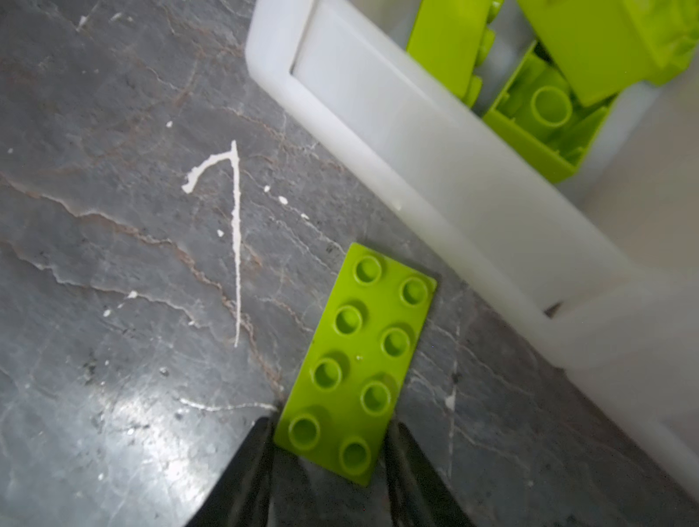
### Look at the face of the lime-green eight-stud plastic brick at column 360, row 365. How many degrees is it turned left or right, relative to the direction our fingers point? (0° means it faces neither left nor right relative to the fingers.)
3 degrees right

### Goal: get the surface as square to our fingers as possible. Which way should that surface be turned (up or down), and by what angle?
turn it 38 degrees down

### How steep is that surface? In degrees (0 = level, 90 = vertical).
2 degrees

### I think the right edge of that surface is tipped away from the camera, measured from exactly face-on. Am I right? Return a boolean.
true

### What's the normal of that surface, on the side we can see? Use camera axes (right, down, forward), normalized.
[0.11, -0.19, -0.98]

